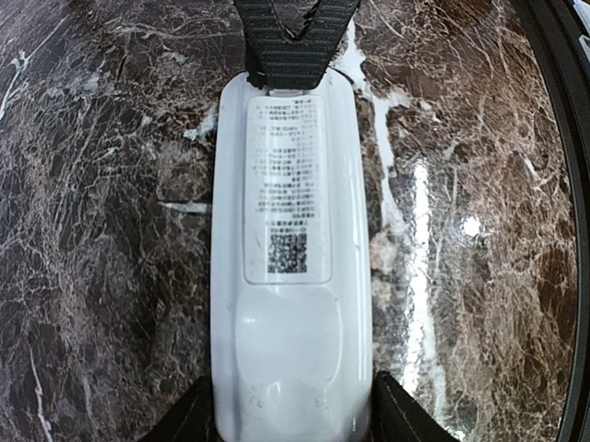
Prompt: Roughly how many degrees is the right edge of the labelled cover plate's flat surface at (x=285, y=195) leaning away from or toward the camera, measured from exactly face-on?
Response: 6° toward

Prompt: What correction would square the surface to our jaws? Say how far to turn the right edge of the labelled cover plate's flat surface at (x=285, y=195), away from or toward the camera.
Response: turn it 4° away from the camera

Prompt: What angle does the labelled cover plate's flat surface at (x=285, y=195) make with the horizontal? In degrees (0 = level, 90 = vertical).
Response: 6°

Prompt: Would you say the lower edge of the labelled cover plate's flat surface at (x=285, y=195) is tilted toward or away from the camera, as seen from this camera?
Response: toward

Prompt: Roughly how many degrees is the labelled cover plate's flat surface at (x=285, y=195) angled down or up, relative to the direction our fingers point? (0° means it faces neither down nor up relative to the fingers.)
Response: 32° up

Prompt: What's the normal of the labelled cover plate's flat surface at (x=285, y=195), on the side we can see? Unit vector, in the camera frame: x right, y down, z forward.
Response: x=-0.07, y=-0.15, z=-0.99

